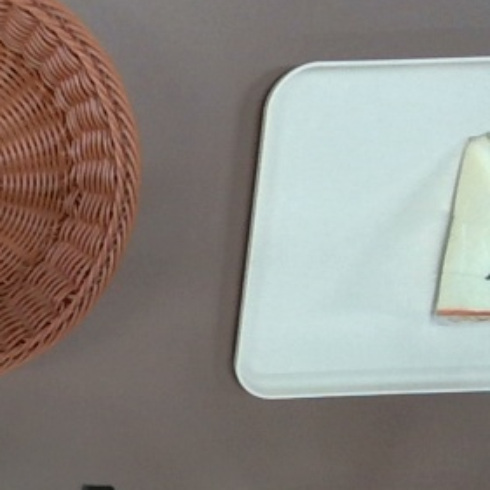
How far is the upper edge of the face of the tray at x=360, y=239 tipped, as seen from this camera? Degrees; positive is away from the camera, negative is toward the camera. -18
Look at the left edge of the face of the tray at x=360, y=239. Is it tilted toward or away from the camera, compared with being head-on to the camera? toward the camera
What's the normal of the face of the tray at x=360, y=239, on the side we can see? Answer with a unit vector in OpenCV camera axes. (0.41, 0.27, -0.87)
